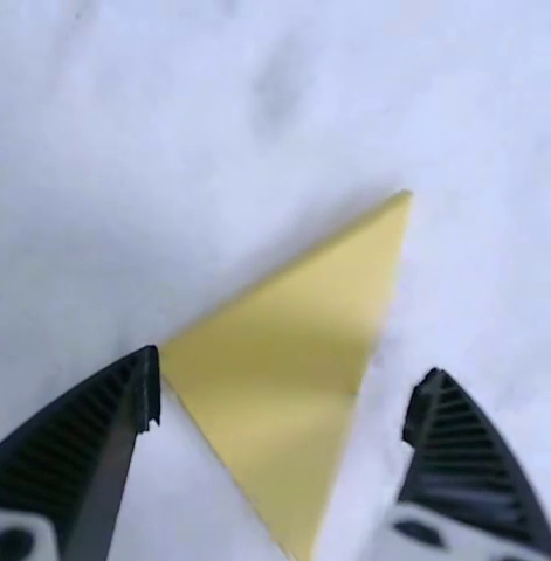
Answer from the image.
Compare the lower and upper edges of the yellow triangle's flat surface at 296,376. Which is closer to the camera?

The upper edge

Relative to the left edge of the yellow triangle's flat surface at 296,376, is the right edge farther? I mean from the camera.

Yes

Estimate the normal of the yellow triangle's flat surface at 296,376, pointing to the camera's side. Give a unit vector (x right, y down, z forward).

[0.18, 0.28, -0.94]

